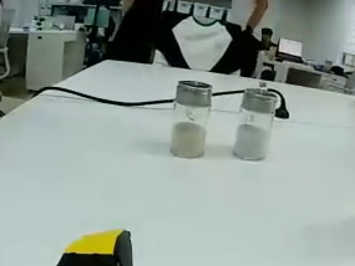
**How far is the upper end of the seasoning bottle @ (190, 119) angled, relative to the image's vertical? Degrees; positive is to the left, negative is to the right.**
-7

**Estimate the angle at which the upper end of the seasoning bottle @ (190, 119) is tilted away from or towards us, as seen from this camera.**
towards by 16°

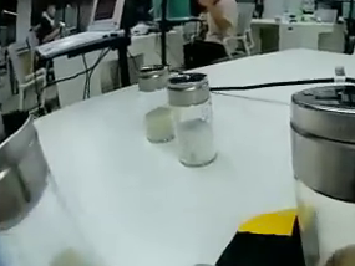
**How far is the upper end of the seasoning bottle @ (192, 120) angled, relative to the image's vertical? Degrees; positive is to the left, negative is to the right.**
7

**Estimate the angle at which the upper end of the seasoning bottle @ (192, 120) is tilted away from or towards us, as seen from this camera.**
towards by 19°

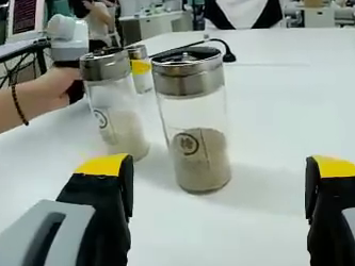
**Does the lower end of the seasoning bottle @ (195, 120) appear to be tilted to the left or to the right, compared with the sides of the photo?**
right

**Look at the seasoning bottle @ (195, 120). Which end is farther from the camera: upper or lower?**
lower

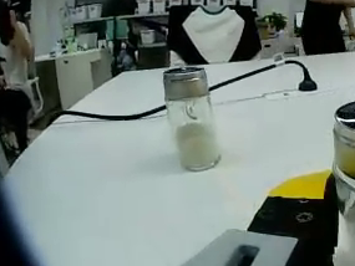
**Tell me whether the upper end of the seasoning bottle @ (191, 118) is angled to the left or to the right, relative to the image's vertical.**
left

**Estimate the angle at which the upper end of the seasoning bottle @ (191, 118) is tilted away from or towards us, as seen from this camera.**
towards by 17°

